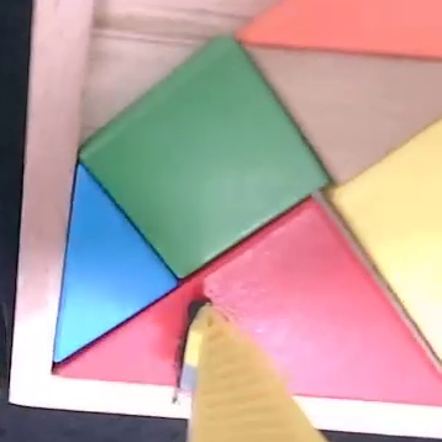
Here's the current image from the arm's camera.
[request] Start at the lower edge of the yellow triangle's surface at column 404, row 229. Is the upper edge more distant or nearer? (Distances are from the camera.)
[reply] nearer
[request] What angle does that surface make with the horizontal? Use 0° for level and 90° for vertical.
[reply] 1 degree
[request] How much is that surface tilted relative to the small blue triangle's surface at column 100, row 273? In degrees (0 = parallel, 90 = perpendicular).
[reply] 1 degree
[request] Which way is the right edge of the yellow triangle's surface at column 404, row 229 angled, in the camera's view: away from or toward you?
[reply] away
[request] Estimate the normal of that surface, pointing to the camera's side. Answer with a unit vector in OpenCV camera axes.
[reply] [0.25, 0.39, -0.89]
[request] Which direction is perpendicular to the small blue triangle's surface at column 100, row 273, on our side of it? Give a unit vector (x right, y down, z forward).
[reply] [0.24, 0.39, -0.89]
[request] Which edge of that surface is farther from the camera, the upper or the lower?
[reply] lower
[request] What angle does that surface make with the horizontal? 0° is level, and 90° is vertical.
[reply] 1 degree
